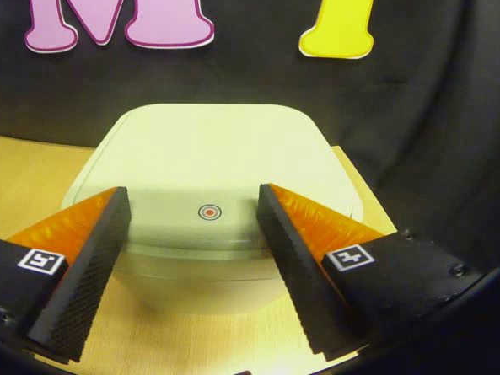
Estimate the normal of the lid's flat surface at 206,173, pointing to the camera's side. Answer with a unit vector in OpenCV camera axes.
[0.14, -0.67, -0.73]
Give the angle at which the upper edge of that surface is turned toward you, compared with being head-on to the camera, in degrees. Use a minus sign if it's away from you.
-45
